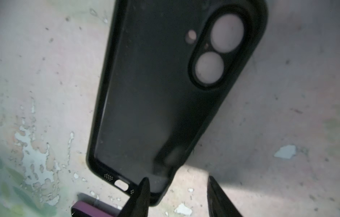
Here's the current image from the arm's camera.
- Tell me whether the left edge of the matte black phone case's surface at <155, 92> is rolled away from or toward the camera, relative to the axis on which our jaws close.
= Away from the camera
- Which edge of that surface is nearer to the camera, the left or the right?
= The right edge
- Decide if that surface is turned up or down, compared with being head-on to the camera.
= Down
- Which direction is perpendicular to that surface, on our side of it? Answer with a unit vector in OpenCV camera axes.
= (-0.27, 0.31, -0.91)
